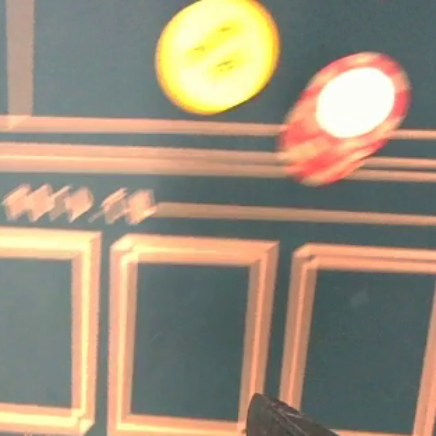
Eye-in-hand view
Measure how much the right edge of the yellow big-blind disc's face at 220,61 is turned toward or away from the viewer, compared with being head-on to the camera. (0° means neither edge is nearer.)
away by 4 deg

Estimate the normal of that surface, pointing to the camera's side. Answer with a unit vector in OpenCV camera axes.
[0.07, 0.07, -0.99]

